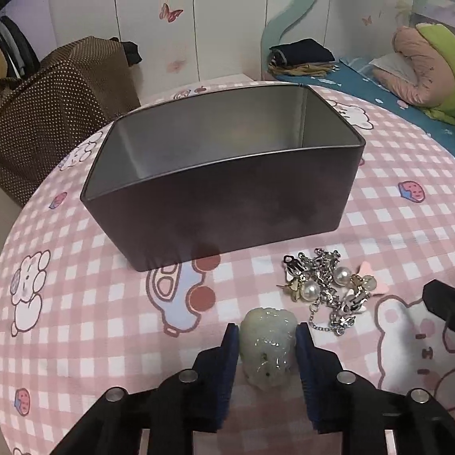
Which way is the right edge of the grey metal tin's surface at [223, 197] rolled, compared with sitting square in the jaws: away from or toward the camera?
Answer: Away from the camera.
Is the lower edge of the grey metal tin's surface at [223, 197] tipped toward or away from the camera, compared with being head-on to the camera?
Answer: Away from the camera.
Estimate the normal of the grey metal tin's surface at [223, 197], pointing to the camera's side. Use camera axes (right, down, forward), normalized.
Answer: (0.15, 0.76, -0.64)
